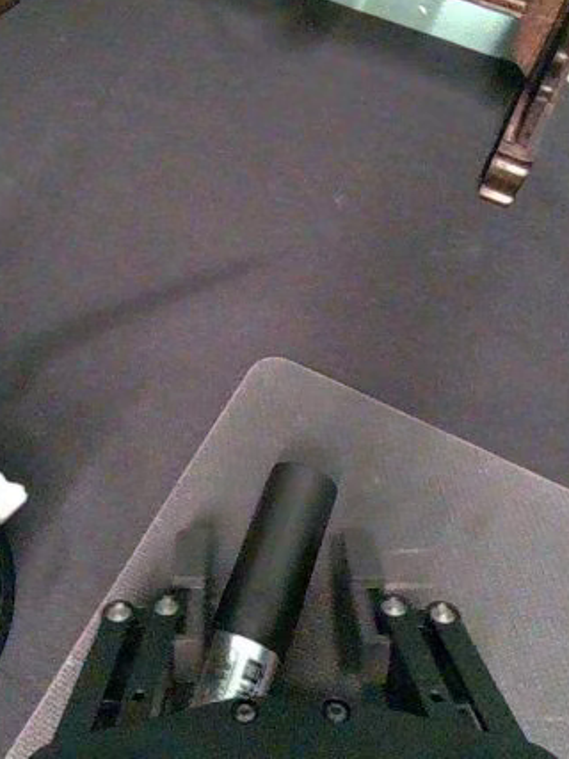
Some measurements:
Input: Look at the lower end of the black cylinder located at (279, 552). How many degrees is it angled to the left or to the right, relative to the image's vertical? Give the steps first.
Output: Ends: lower (246, 642); upper (309, 468)
Result: 20 degrees left
